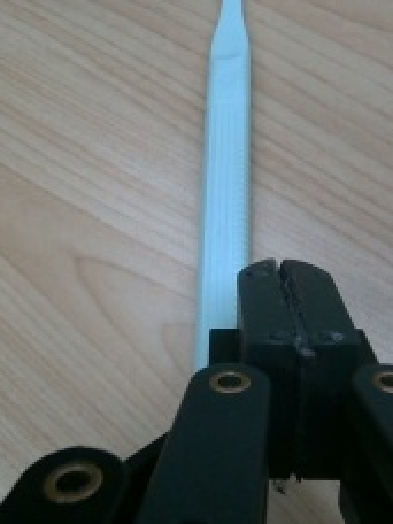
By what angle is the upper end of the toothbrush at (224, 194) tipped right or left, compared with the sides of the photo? 3° right
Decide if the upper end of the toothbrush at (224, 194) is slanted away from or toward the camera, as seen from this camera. away
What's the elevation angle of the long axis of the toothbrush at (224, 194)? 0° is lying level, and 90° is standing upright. 1°
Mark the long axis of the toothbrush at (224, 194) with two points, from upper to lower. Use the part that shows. (236, 0) and (214, 369)
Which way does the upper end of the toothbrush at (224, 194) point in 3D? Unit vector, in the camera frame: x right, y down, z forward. x=0.07, y=-0.91, z=0.41
